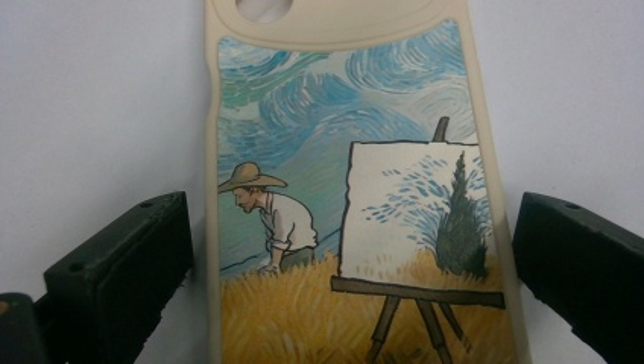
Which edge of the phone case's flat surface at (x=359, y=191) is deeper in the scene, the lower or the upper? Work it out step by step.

Normal (right, down, forward): (-0.03, -0.20, -0.98)
Result: upper

